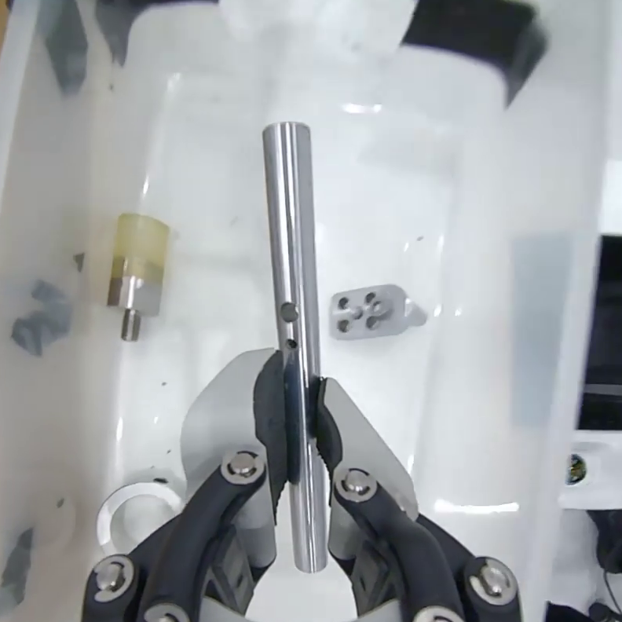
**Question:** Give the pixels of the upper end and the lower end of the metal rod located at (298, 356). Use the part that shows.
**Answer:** (283, 122) and (313, 572)

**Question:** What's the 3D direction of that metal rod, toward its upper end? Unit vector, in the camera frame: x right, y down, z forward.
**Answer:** x=-0.06, y=-1.00, z=0.01

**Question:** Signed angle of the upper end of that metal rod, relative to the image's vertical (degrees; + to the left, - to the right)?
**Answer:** 4

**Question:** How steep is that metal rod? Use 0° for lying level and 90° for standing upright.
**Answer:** 9°

